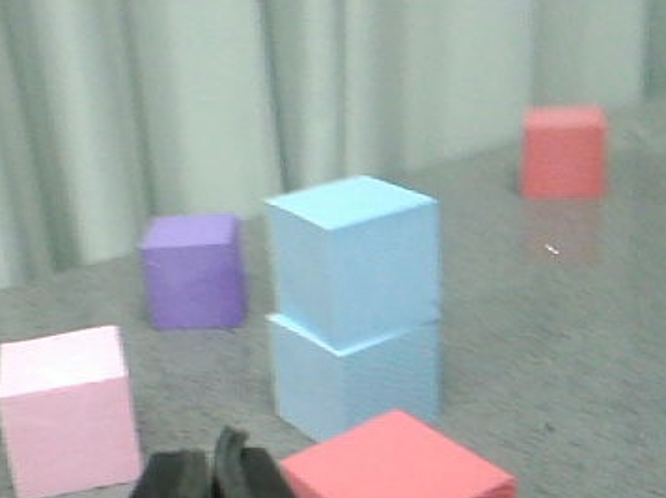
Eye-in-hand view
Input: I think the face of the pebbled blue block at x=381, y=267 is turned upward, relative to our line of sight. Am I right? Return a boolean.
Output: false
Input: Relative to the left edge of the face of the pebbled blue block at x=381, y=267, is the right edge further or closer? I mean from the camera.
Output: further
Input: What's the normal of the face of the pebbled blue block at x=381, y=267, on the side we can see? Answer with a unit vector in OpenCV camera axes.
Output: [0.55, 0.27, -0.79]
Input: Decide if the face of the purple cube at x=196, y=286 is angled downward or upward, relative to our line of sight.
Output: downward
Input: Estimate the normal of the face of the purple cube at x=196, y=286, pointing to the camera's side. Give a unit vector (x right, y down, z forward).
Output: [-0.02, 0.38, -0.93]
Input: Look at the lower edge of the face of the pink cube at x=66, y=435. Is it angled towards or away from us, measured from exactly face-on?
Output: away from us
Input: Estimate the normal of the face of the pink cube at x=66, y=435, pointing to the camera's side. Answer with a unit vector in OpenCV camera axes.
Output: [0.26, 0.34, -0.90]
